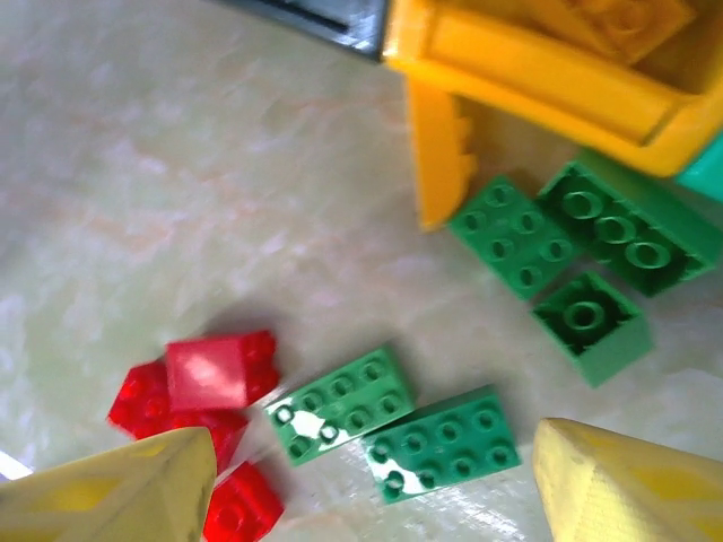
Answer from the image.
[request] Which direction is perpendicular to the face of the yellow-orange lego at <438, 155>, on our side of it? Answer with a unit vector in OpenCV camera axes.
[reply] x=-0.14, y=-0.03, z=-0.99
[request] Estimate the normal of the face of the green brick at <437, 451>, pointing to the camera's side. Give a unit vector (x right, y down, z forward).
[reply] x=-0.22, y=-0.08, z=-0.97
